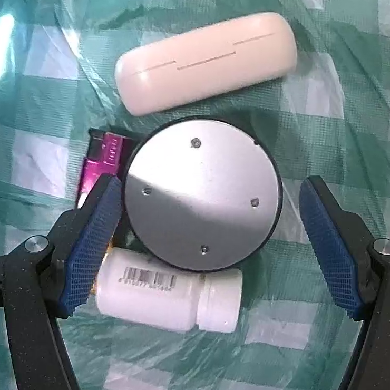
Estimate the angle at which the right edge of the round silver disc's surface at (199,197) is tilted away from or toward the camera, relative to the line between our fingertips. toward the camera by 4°
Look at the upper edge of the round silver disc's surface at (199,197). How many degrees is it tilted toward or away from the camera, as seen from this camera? toward the camera by 8°
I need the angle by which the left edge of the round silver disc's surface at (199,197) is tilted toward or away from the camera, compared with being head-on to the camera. away from the camera by 5°
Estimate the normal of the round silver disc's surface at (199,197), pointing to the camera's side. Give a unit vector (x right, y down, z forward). [-0.11, 0.12, -0.99]
